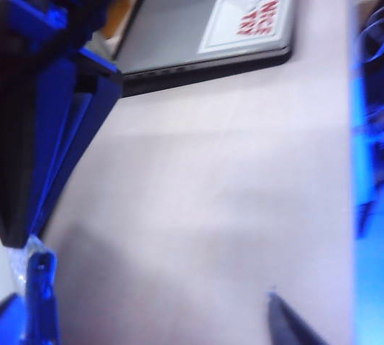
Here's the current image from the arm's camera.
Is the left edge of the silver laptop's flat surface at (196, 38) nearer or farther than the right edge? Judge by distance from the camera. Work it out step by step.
Normal (right, down, forward): x=-0.43, y=-0.47, z=-0.77
Result: Farther.
